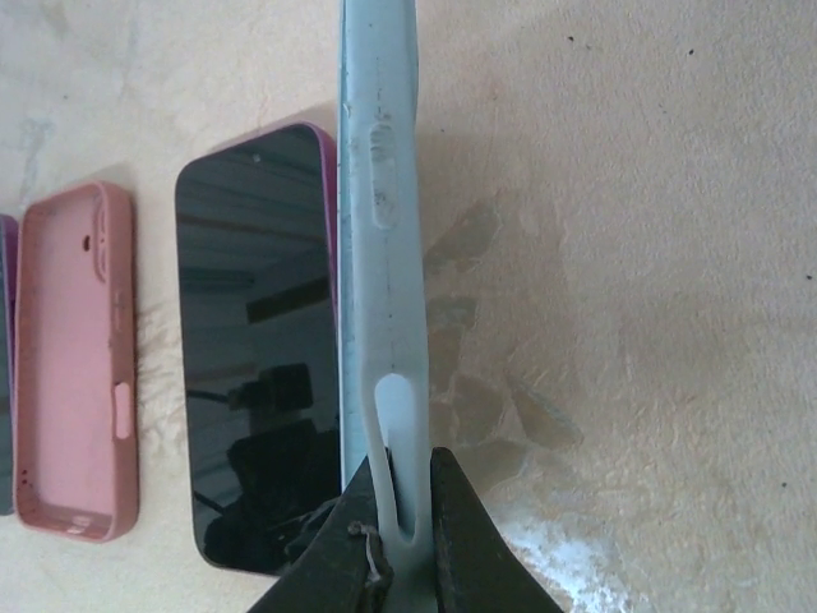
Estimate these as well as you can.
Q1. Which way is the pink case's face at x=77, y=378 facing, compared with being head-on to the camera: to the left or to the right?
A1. To the left.

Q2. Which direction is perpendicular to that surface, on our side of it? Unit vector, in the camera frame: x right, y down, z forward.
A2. x=-0.42, y=-0.04, z=-0.90

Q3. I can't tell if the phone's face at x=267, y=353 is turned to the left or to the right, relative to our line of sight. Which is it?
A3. To the left.

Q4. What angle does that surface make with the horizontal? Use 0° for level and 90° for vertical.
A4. 2°.

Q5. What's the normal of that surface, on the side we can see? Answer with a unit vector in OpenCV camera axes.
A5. x=-0.45, y=-0.02, z=-0.89

